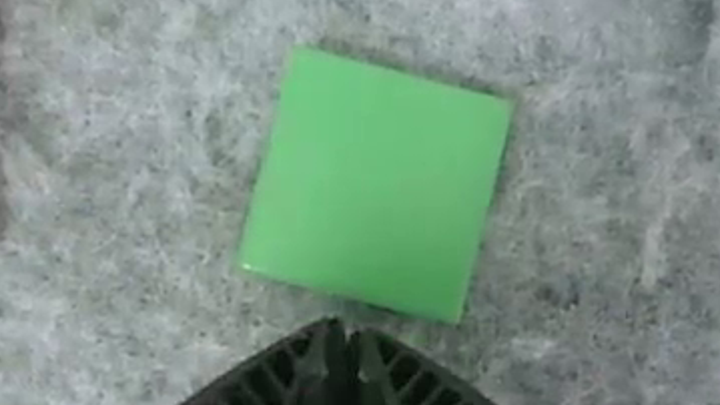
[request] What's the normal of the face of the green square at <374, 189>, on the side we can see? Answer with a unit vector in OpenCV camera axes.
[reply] [0.09, -0.04, -1.00]
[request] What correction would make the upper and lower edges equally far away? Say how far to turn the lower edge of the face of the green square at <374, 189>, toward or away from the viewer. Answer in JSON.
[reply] {"turn": "away", "degrees": 3}
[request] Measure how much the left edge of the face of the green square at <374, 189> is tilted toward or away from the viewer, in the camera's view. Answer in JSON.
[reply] {"direction": "toward", "degrees": 6}
